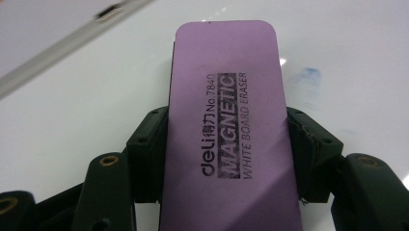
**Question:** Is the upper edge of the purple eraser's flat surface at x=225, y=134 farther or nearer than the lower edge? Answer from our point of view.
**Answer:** farther

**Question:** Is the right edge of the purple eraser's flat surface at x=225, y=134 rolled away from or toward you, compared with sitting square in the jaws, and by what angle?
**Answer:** 1° toward me

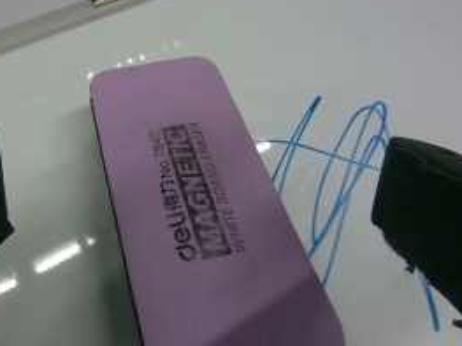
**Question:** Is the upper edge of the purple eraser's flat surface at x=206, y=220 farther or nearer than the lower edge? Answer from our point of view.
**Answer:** farther

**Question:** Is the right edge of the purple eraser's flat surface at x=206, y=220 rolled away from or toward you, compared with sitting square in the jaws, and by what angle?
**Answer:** 1° away from me

